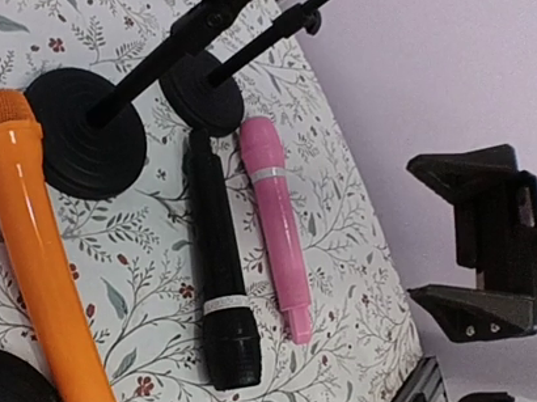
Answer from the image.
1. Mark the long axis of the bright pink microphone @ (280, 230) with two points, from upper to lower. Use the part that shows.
(254, 117) and (301, 344)
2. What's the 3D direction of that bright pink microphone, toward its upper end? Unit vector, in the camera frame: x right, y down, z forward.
[-0.20, -0.95, 0.24]
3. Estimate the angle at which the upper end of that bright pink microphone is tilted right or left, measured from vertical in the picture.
left by 12 degrees
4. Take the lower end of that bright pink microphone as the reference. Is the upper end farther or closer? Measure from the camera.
farther
